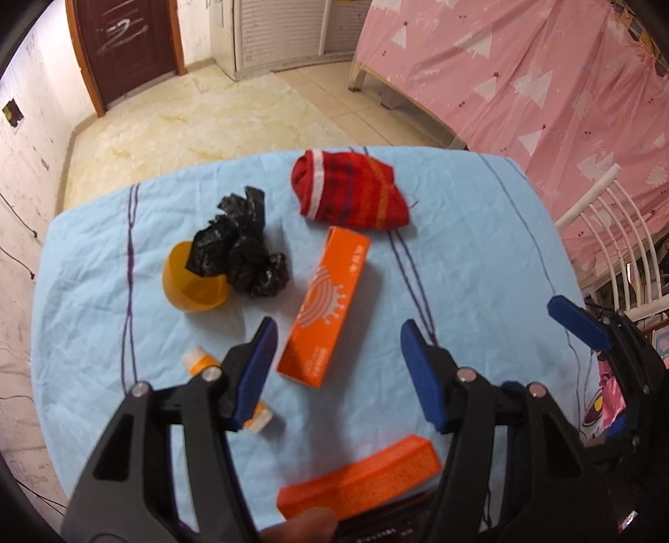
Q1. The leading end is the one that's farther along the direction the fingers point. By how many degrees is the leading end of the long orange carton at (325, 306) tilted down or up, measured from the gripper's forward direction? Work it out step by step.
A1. Ends: upper (353, 231); lower (297, 381)
Axis, lower to upper (right, down, forward): x=0.33, y=-0.85, z=0.40
Fingers: x=0.00, y=-0.29, z=0.96
Result: 48 degrees up

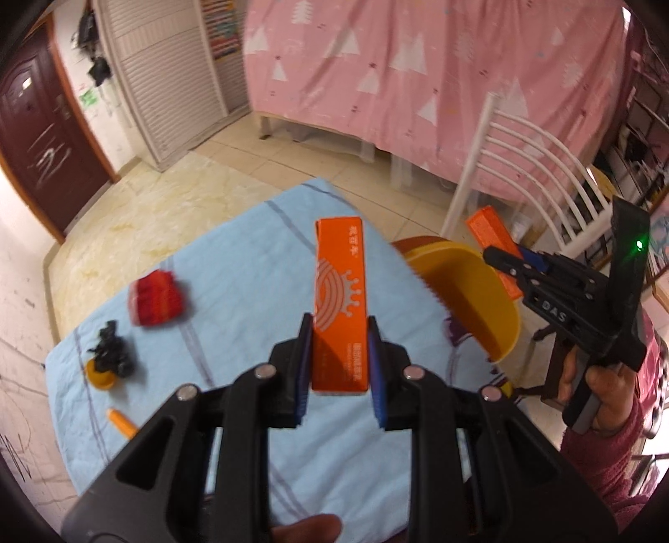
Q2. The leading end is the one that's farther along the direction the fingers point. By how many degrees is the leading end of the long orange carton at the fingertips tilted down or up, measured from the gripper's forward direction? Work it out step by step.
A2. Ends: upper (340, 217); lower (340, 393)
Axis, lower to upper (right, down, forward): x=0.01, y=-0.88, z=0.48
Fingers: x=0.00, y=-0.29, z=0.96
Result: 44 degrees up

